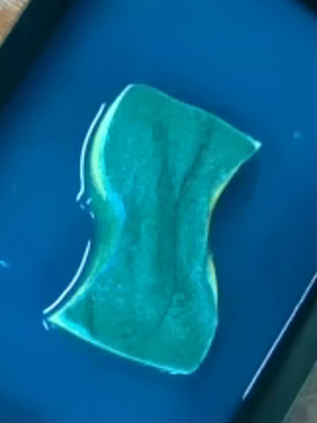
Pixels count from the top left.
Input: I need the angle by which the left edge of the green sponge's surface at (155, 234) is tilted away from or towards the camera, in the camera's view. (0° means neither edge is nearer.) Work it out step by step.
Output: Normal (right, down, forward): x=0.20, y=-0.12, z=-0.97
Result: towards by 11°
